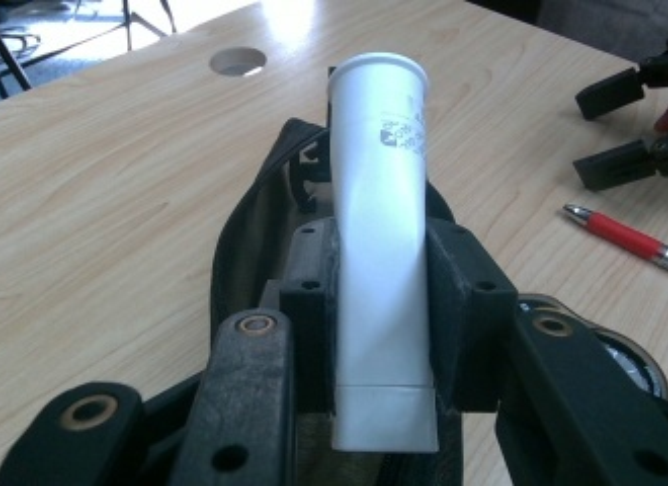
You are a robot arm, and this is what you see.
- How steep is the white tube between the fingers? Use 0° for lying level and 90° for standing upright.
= 20 deg.
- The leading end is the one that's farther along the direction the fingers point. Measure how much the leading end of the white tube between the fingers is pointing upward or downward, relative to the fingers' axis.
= Upward by 53 deg.
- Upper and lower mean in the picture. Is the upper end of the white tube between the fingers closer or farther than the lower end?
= Farther.
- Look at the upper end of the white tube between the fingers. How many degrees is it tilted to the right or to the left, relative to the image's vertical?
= To the left by 2 deg.
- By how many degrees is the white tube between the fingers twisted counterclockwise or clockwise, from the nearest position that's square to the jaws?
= 0 deg.
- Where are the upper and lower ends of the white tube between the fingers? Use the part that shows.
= column 374, row 53 and column 388, row 451
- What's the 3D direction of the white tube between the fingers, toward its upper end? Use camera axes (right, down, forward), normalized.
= (0.00, -0.94, 0.34)
